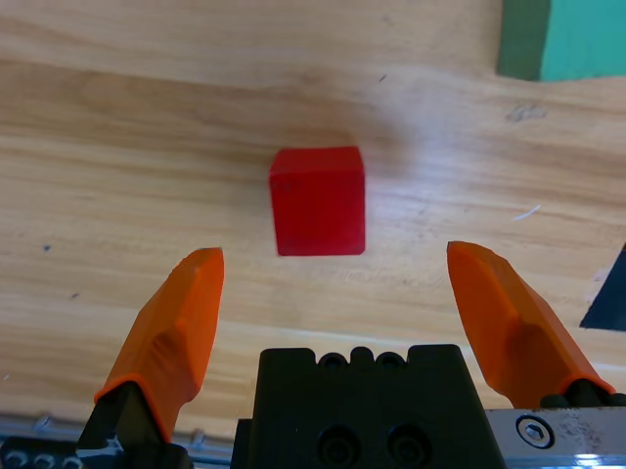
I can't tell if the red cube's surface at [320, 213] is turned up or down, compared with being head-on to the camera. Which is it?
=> Down
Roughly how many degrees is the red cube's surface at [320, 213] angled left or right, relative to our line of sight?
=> 1° left
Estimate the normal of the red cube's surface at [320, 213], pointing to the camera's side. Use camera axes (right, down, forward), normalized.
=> [-0.03, 0.42, -0.90]
